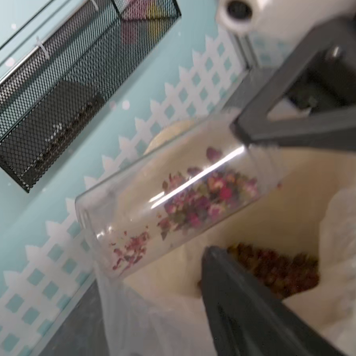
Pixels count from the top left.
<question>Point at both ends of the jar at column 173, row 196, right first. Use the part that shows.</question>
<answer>column 267, row 136 and column 89, row 248</answer>
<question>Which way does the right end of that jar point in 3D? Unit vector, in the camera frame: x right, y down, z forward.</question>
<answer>[0.83, -0.54, 0.11]</answer>
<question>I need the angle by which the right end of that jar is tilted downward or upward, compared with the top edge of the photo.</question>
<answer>32 degrees up</answer>
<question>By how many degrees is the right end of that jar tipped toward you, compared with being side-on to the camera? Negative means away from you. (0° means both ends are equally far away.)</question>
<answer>-4</answer>
